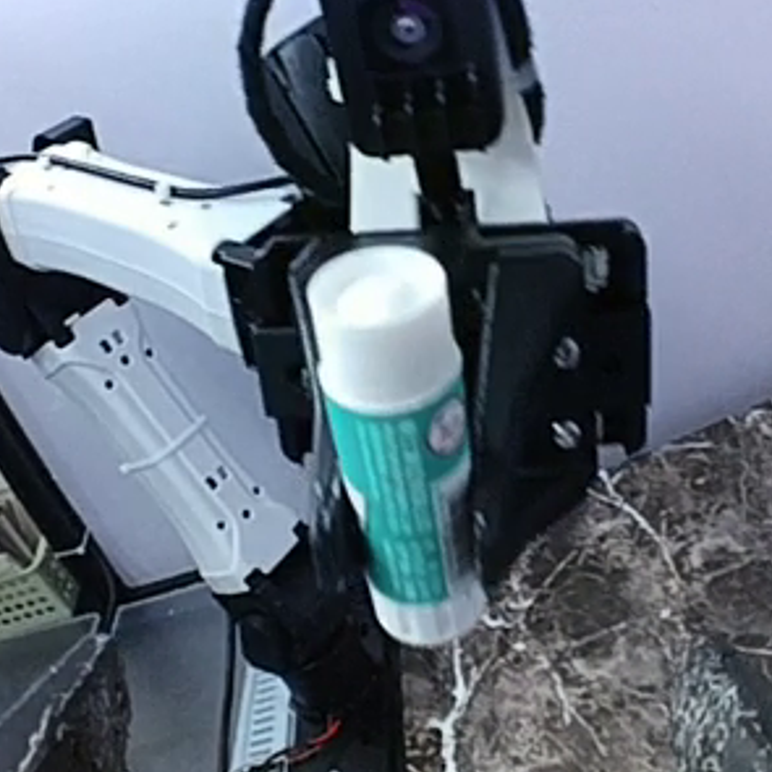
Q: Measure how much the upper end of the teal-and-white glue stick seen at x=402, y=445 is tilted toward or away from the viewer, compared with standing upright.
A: toward by 4°
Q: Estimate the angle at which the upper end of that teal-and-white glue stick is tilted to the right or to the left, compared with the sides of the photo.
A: left by 12°
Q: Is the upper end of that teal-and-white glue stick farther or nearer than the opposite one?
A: nearer
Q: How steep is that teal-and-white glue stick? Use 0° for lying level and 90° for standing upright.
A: 78°
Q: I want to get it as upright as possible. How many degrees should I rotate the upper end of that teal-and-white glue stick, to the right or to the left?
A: turn it left by 11°
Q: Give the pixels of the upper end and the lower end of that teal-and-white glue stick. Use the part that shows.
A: x=361, y=247 and x=444, y=643
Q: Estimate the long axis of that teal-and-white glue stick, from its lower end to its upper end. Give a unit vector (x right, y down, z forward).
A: (-0.17, -0.84, -0.51)
